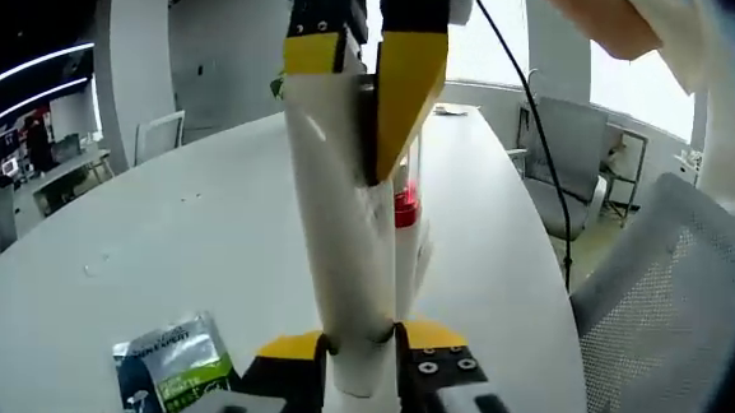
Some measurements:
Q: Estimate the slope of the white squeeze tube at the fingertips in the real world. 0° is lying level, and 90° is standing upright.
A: 84 degrees.
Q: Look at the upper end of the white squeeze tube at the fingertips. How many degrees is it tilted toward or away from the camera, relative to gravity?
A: 4 degrees away.
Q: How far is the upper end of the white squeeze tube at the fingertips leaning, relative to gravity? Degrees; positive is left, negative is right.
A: 5
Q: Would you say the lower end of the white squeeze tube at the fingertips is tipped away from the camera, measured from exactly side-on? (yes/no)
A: Yes.
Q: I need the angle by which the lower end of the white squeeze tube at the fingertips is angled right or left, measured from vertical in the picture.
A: 10 degrees right.
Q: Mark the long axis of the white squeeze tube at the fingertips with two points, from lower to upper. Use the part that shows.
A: (373,396) and (318,70)
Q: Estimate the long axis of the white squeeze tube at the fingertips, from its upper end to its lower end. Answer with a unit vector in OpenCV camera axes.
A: [0.11, 0.90, 0.42]
